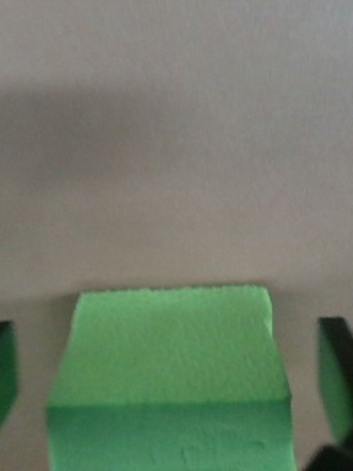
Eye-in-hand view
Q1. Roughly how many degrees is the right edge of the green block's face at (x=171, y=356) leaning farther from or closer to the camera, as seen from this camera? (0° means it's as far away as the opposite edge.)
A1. closer by 4 deg

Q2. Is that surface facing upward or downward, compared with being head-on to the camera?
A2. up

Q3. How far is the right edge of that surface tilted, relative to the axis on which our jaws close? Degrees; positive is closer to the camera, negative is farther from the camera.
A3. 0

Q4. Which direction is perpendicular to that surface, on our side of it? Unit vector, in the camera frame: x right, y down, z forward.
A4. [-0.04, -0.89, -0.46]

